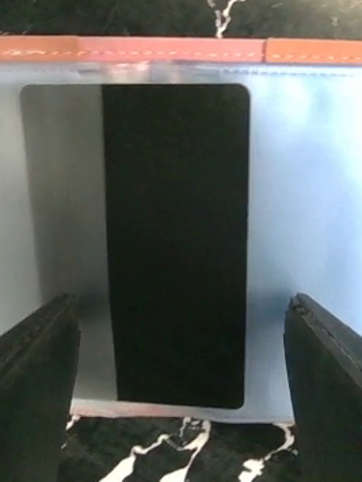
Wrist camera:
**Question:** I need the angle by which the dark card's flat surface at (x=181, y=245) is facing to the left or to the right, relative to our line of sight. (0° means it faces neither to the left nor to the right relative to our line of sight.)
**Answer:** to the left by 5 degrees

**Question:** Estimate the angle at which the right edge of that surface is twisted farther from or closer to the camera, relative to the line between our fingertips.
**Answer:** closer to the camera by 5 degrees

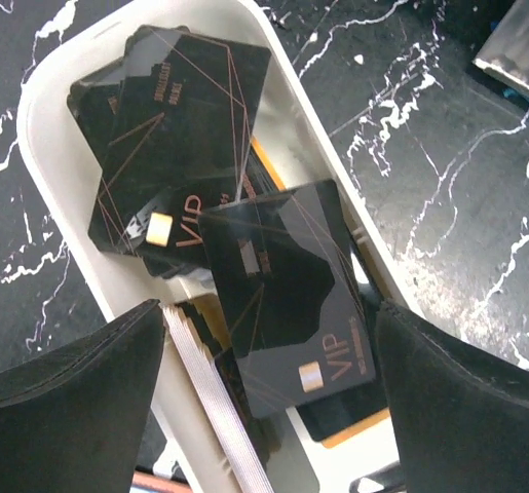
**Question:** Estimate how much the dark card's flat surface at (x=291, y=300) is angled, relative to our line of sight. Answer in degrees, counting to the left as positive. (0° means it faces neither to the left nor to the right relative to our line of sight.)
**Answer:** -12

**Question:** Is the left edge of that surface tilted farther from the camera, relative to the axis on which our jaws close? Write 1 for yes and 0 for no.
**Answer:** 0

